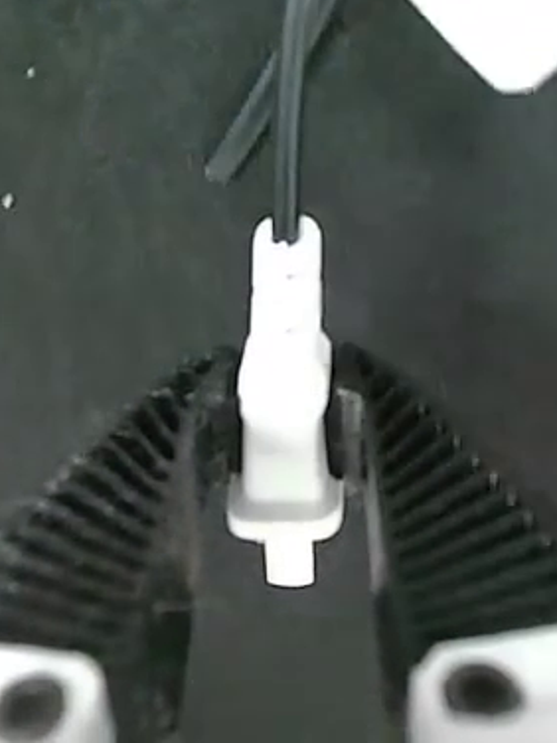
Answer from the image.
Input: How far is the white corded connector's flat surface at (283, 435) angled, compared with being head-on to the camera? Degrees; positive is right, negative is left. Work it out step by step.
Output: Normal (right, down, forward): [-0.06, 0.15, -0.99]
Result: -3
